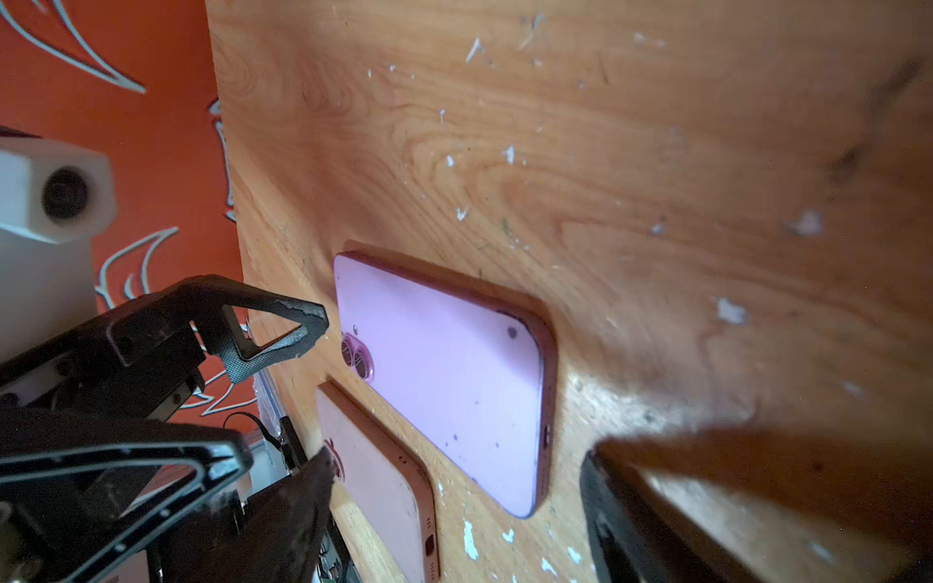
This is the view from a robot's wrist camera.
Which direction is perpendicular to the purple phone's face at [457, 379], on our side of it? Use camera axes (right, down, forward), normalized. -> (-0.72, 0.22, -0.66)
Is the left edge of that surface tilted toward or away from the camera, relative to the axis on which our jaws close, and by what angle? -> 48° away from the camera.
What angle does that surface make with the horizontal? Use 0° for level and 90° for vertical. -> 0°.
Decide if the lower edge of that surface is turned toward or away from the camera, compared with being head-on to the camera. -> Away from the camera.
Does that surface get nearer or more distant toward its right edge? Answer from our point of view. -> Nearer.
